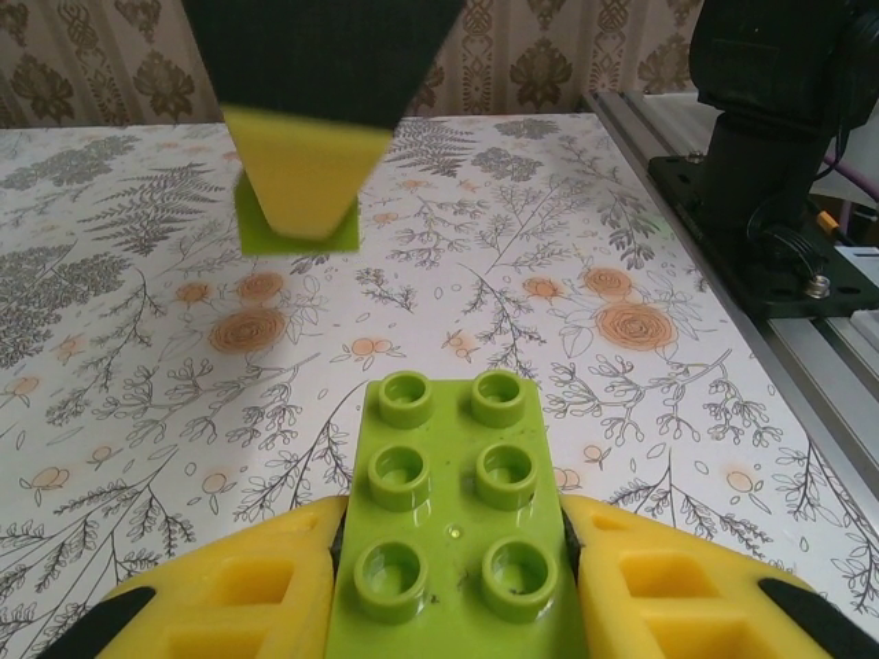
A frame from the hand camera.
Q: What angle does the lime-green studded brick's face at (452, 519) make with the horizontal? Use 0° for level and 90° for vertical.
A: 3 deg
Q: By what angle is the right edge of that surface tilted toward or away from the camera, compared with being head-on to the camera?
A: 1 deg toward the camera
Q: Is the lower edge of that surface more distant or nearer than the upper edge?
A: nearer
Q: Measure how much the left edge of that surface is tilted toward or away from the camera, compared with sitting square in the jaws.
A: 0 deg
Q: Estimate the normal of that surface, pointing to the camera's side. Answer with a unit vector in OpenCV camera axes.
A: x=-0.03, y=-0.81, z=-0.59
